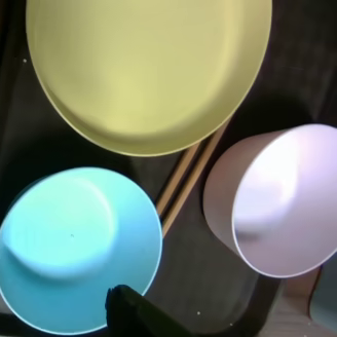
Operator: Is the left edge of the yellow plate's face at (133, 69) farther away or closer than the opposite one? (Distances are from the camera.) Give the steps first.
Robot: Normal (right, down, forward): x=0.57, y=0.16, z=-0.81
Result: closer
